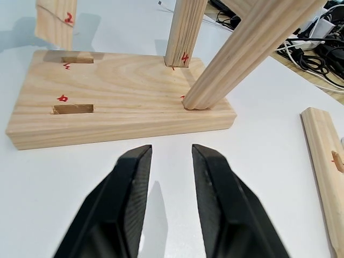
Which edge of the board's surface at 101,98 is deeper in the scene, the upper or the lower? The upper edge
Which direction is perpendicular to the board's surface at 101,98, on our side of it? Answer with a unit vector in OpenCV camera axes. x=0.20, y=-0.62, z=-0.76
